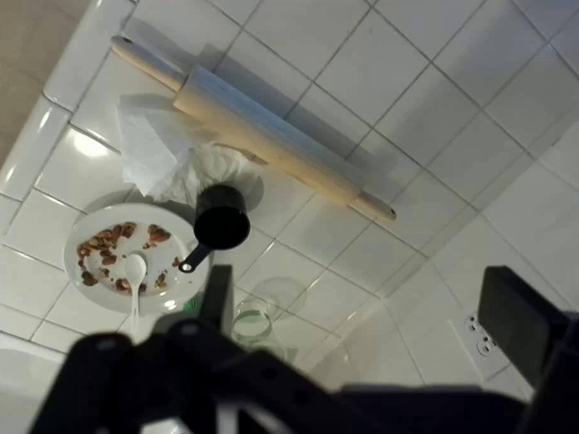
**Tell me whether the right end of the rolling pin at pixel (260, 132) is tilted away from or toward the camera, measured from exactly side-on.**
away

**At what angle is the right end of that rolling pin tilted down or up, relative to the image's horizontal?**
33° down

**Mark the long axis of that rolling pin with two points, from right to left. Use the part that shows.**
(394, 219) and (113, 37)

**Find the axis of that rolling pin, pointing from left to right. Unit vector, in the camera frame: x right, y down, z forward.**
[0.79, 0.46, 0.40]

